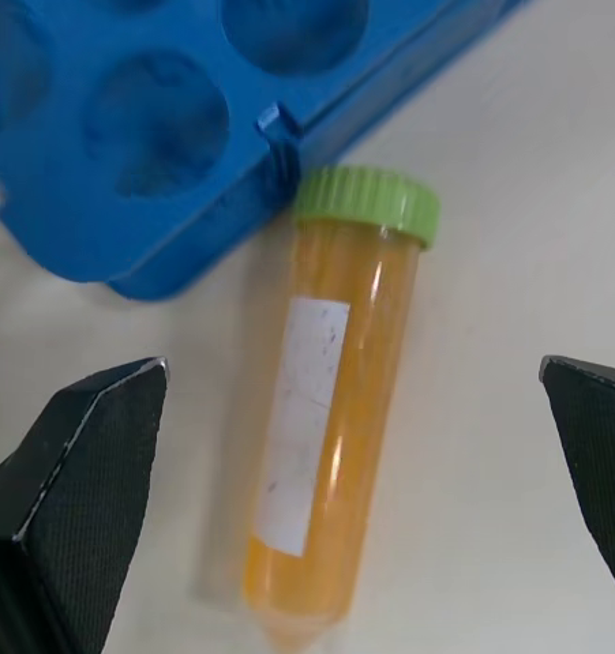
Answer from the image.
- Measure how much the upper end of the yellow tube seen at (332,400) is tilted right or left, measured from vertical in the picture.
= 10° right.
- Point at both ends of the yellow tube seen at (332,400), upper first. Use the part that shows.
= (371,170) and (288,653)
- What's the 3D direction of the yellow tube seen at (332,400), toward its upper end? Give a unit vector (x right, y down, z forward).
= (0.16, -0.99, -0.05)
